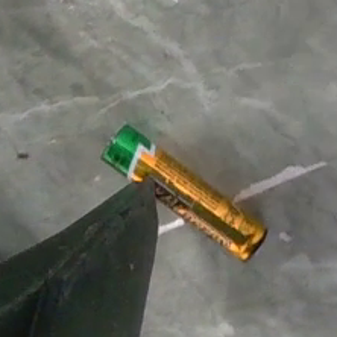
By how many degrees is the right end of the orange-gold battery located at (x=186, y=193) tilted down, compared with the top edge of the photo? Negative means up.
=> 37
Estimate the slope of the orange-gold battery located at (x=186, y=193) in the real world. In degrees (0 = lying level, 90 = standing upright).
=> 1°.
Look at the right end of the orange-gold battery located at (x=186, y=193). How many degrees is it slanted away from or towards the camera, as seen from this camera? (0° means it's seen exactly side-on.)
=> 5° away from the camera.
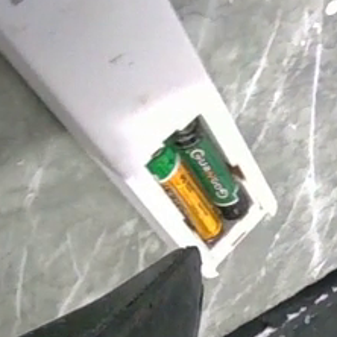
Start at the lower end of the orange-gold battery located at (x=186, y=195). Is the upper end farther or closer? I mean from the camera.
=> Closer.
